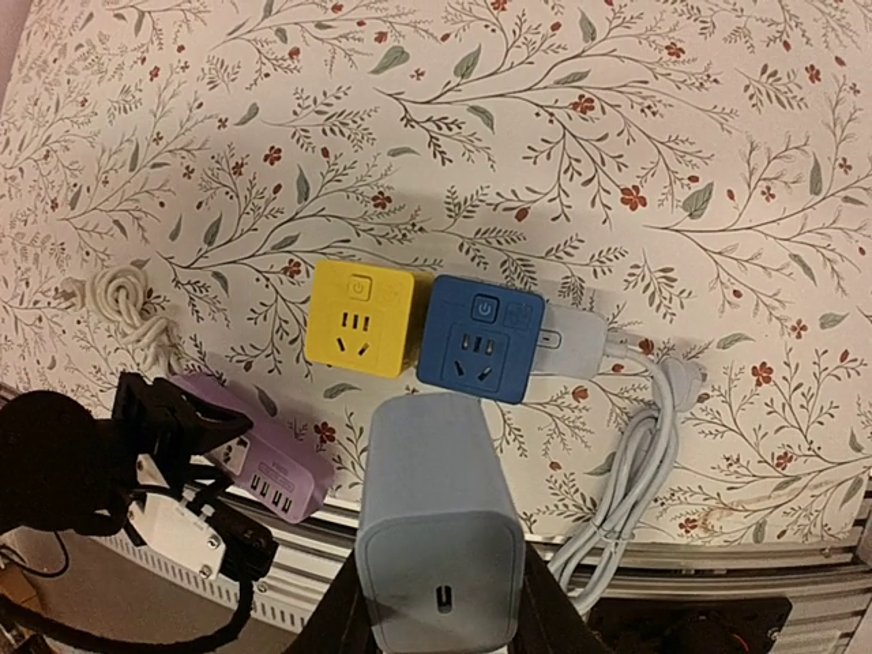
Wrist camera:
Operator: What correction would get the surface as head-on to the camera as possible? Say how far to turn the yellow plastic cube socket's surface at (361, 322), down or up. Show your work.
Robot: Normal (right, down, forward): x=-0.20, y=0.10, z=-0.97
Result: Turn it 6° up
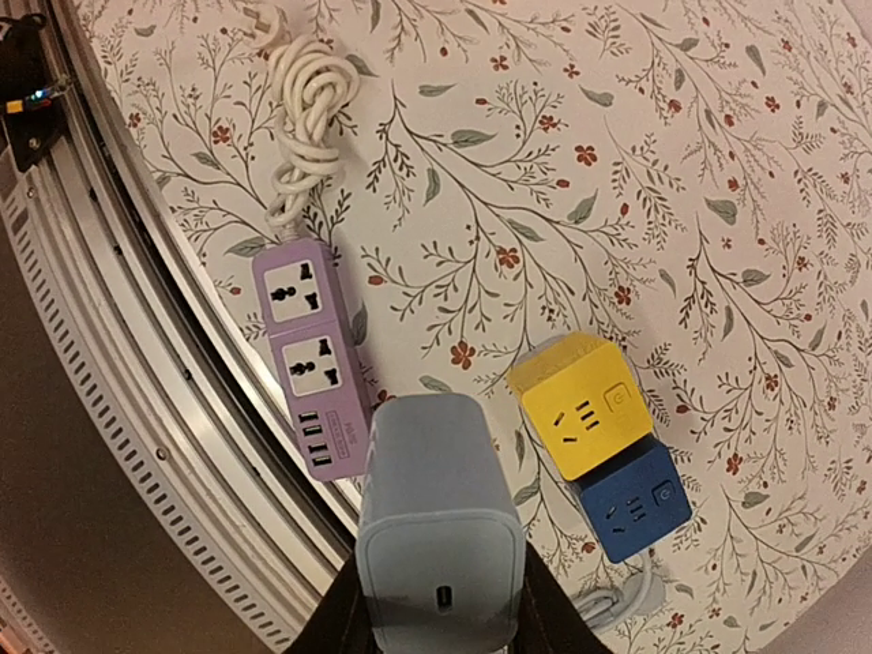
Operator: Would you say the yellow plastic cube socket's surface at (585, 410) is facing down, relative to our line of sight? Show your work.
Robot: Normal (right, down, forward): x=-0.01, y=0.08, z=-1.00
Result: Yes
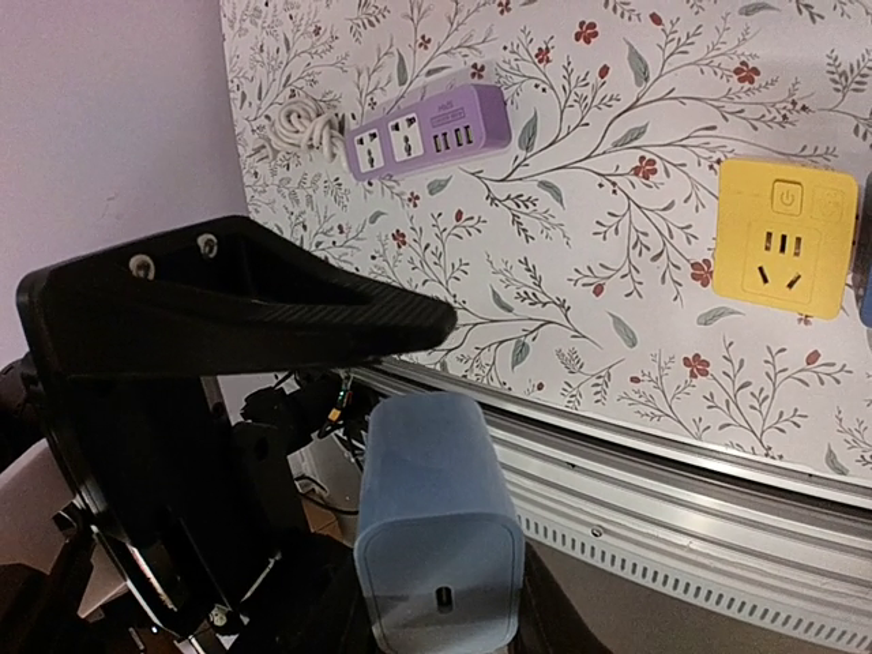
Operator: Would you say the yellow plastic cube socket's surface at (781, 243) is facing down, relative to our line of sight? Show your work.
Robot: Normal (right, down, forward): x=-0.69, y=0.34, z=-0.64
Result: Yes
